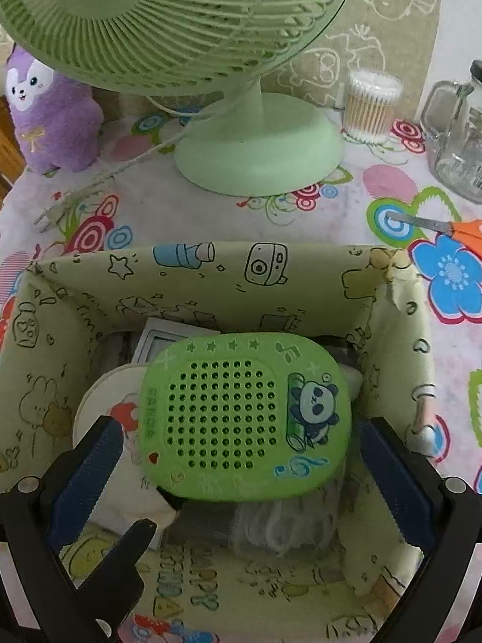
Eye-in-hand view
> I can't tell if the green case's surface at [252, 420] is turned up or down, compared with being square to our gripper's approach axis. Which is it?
up
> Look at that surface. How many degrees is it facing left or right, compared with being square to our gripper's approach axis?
8 deg left
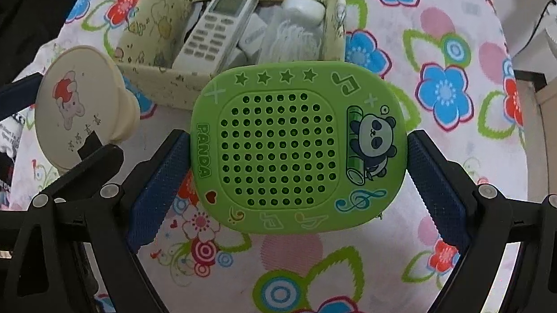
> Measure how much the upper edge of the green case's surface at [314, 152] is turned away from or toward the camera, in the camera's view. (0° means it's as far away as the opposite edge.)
3 deg toward the camera
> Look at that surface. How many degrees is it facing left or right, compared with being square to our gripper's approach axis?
1 deg left
